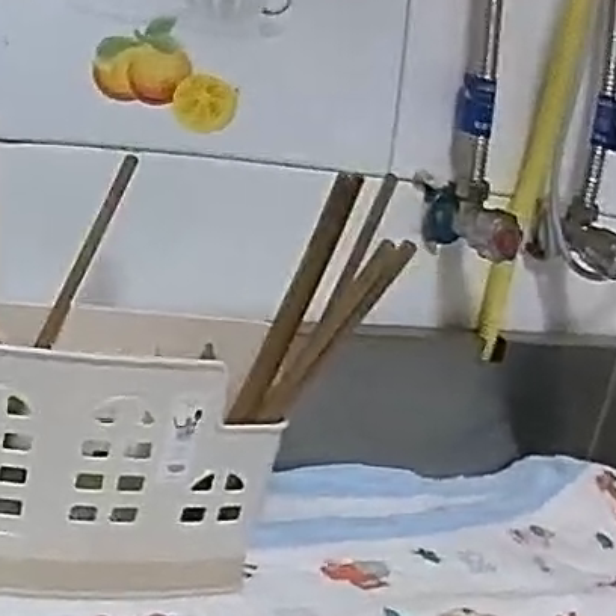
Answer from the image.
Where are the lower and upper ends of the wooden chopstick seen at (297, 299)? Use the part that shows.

(237, 424) and (351, 172)

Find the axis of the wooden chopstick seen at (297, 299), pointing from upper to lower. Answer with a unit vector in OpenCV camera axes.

x=-0.41, y=0.83, z=0.38

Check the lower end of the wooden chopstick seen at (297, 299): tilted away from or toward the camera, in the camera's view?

Away

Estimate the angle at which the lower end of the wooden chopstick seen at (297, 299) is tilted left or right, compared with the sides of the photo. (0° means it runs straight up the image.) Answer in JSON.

{"direction": "left", "degrees": 24}

